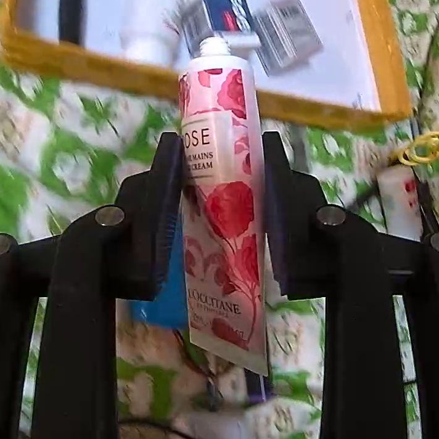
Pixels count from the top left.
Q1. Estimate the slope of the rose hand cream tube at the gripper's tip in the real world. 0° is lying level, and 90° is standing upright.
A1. 14 degrees.

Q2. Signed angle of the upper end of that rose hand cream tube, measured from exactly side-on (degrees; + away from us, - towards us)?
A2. -5

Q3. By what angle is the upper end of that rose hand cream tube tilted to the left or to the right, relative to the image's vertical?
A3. Left by 1 degree.

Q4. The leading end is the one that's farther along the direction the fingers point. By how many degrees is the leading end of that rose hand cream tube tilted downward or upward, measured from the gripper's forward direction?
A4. Up by 54 degrees.

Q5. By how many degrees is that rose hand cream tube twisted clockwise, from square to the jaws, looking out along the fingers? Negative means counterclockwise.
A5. -1

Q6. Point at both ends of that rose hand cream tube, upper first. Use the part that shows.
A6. (x=220, y=36) and (x=227, y=377)

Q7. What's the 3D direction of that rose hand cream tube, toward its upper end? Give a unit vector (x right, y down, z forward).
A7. (-0.02, -0.99, -0.10)

